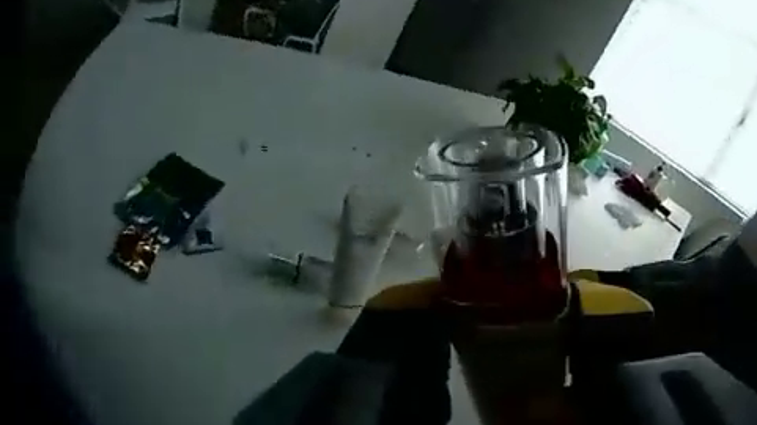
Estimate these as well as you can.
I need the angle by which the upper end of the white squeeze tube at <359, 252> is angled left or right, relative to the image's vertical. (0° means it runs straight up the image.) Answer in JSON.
{"direction": "right", "degrees": 16}
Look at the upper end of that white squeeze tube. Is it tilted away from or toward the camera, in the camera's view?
Toward.
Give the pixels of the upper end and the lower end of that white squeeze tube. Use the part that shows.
<377, 193> and <344, 311>
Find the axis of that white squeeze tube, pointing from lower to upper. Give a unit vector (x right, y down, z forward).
x=0.27, y=-0.76, z=-0.60
